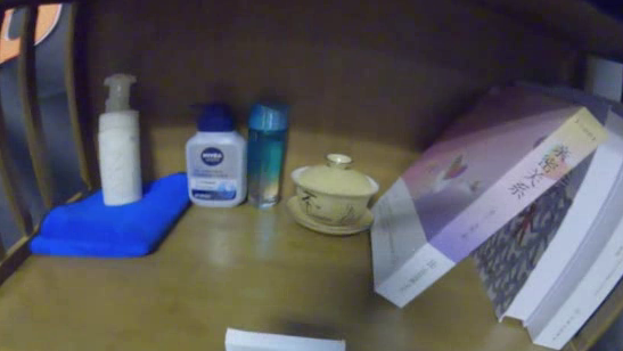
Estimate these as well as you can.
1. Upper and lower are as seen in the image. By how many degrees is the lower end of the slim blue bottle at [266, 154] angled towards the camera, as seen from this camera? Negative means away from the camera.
-22
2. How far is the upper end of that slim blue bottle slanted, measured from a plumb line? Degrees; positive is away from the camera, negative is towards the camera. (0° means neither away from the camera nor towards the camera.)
-3
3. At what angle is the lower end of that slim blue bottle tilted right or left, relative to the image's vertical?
Left by 2 degrees
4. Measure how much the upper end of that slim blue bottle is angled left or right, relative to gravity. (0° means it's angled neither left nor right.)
Left by 1 degree
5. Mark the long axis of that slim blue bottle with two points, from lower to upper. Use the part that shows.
[264, 208] and [268, 102]
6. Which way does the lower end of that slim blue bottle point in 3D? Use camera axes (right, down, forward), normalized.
x=-0.10, y=0.90, z=0.41
